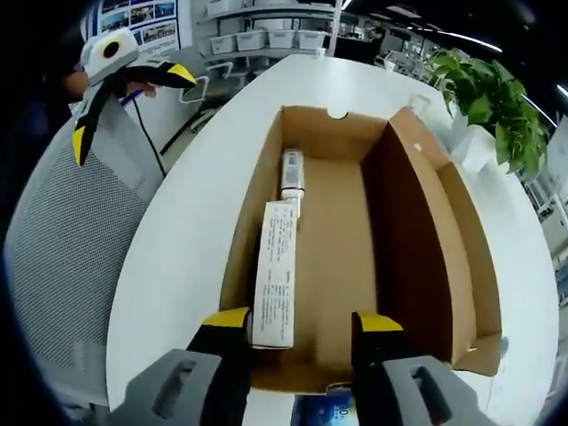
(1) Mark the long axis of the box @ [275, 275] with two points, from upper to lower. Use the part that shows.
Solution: [281, 201] and [271, 349]
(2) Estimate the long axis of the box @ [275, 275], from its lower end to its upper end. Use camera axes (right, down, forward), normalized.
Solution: (0.07, -0.81, 0.58)
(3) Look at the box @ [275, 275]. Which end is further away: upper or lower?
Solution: The upper end
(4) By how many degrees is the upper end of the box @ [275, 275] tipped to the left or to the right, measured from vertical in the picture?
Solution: 4 degrees to the right
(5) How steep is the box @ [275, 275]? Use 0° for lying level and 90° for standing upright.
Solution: 0 degrees
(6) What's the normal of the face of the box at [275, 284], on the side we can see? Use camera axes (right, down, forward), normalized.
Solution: (0.00, -0.58, -0.81)
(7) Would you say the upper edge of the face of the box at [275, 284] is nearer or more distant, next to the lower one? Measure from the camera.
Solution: More distant
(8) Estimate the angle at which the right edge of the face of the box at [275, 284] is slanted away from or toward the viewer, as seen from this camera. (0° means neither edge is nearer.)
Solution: 3 degrees toward the viewer
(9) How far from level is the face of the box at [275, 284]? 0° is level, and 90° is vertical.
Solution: 1 degree
